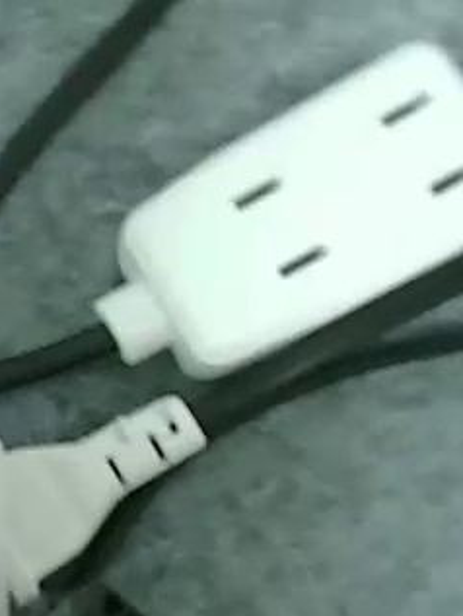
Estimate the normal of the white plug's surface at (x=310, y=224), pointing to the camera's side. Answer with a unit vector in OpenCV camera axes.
(0.28, -0.23, -0.93)

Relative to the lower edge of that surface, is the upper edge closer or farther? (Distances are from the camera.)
Farther.

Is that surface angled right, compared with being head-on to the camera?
Yes.

